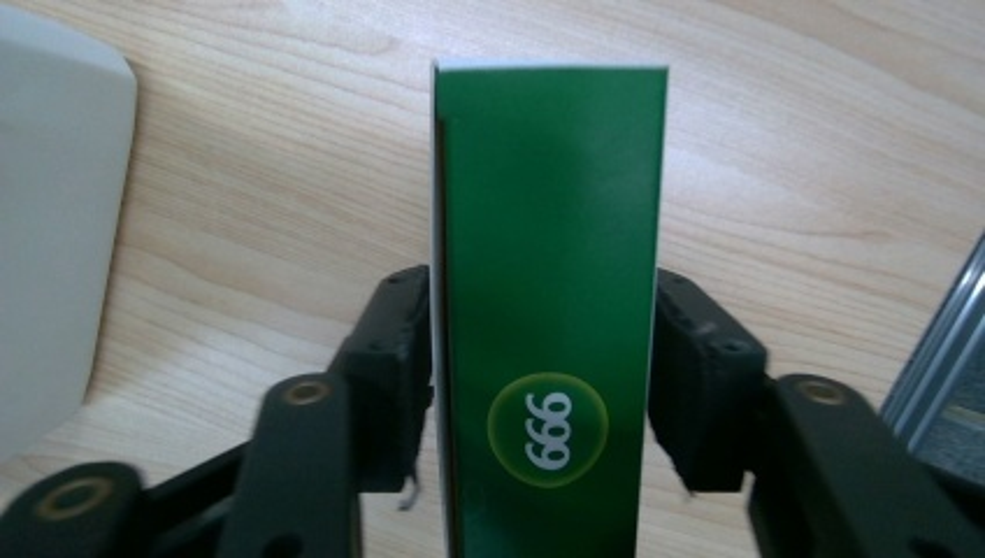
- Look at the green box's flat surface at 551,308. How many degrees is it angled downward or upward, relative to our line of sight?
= 19° downward
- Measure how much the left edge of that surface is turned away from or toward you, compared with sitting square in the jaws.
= 0°
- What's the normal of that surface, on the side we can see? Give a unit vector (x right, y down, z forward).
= (0.01, 0.26, -0.96)
